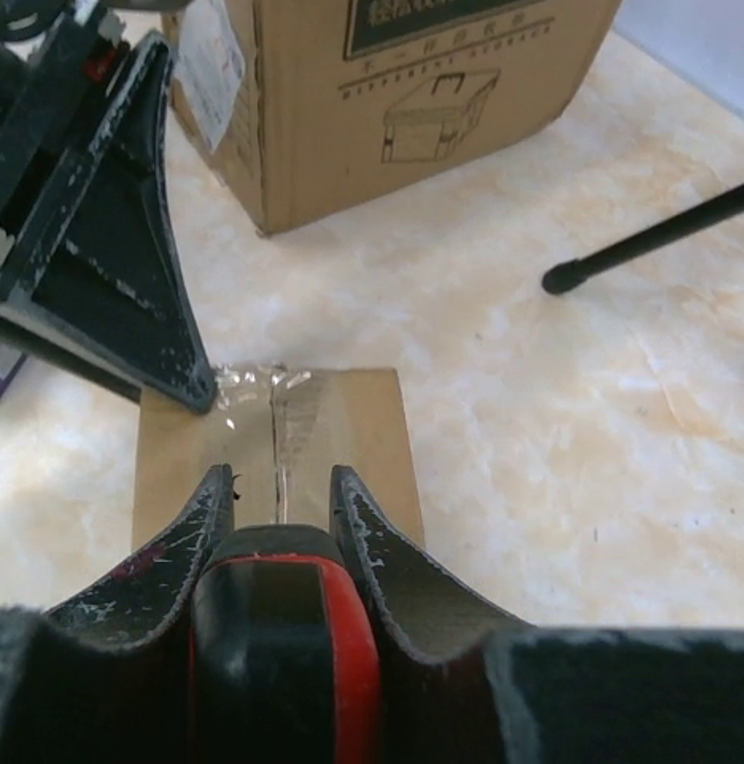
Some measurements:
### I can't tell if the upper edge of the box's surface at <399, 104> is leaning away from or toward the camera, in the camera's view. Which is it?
Toward the camera

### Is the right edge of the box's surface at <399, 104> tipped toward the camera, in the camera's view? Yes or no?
No

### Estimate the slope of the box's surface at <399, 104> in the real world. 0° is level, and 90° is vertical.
89 degrees

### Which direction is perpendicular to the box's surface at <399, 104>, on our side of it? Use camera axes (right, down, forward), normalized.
[0.51, 0.79, -0.34]

